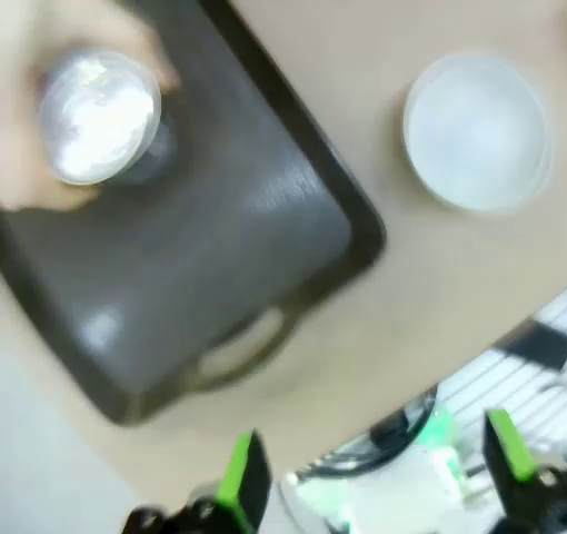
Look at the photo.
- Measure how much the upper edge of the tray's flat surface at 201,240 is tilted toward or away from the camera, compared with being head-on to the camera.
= 8° toward
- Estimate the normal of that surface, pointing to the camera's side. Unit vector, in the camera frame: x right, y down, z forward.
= [-0.02, 0.19, -0.98]
